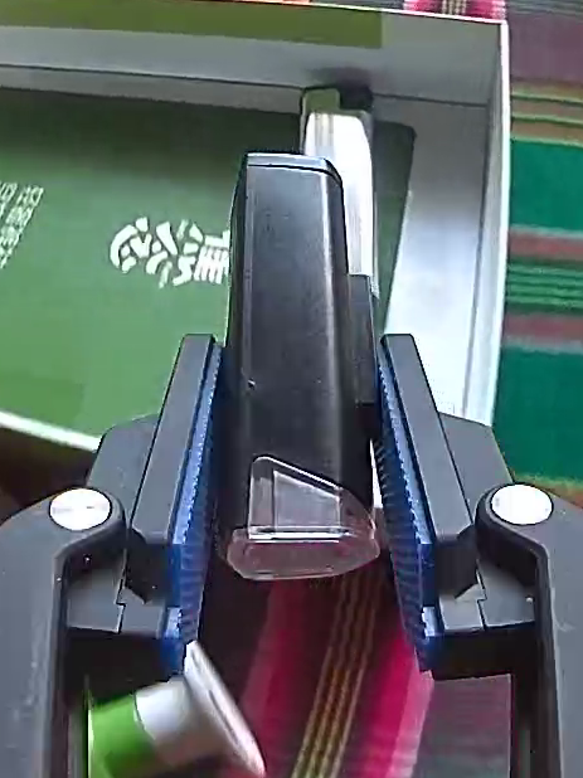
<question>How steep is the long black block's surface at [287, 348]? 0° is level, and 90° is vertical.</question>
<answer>7 degrees</answer>
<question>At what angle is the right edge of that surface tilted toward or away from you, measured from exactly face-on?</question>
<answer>4 degrees away</answer>
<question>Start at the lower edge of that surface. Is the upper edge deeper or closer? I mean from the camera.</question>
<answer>deeper</answer>
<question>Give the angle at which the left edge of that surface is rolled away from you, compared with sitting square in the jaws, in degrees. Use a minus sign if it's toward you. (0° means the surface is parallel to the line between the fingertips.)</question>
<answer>-3</answer>
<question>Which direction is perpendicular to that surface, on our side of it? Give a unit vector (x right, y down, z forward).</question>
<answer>(0.06, -0.42, -0.91)</answer>
